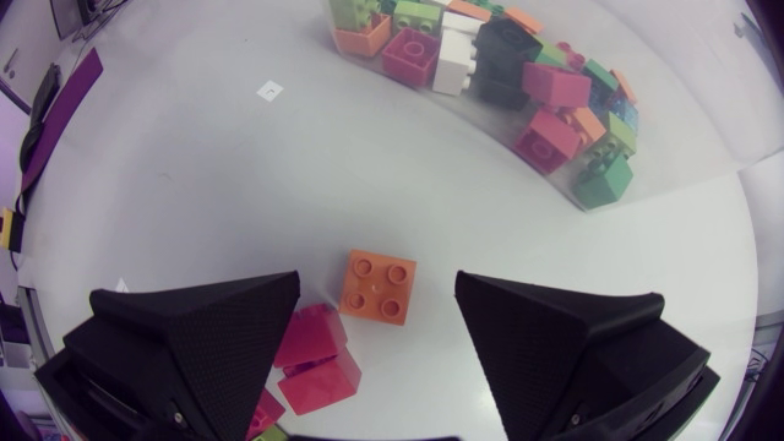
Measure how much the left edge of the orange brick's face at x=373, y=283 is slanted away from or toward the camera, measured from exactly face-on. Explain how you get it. Normal (right, down, forward): [0.00, -0.22, -0.98]
Result: 4° away from the camera
